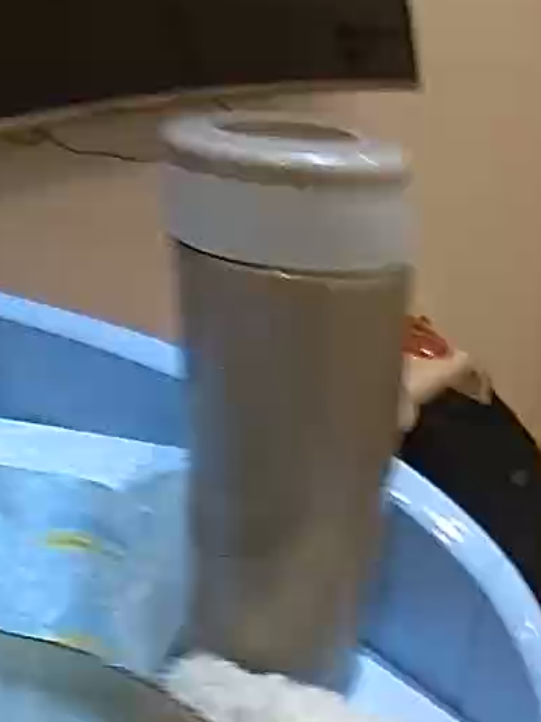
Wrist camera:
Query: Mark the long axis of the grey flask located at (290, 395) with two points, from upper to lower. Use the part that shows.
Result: (285, 120) and (261, 672)
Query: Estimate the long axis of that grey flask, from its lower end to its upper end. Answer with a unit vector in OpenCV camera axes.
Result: x=0.06, y=-0.90, z=-0.43
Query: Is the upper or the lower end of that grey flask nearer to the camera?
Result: Upper
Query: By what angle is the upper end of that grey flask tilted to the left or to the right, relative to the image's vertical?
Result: 3° right
